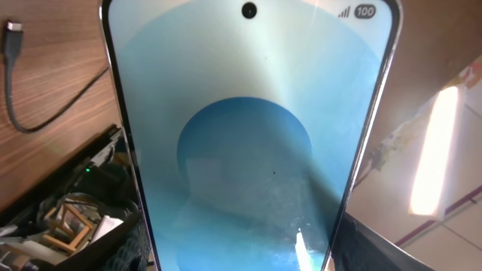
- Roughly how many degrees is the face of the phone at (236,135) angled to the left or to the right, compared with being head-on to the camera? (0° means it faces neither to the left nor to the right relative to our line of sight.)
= 1 deg left.
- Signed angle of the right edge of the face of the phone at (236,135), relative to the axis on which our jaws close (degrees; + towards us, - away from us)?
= 0
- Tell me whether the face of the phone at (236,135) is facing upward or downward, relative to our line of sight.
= Down.
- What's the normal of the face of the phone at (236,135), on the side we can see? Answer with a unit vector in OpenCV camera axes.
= [0.00, 0.41, -0.91]
